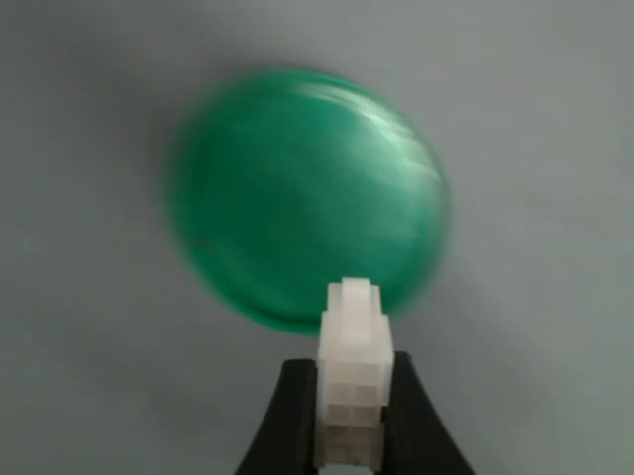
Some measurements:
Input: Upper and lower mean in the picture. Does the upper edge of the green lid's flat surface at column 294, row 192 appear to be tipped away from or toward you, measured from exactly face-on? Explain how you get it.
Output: Normal (right, down, forward): x=-0.05, y=0.35, z=-0.93
Result: toward me
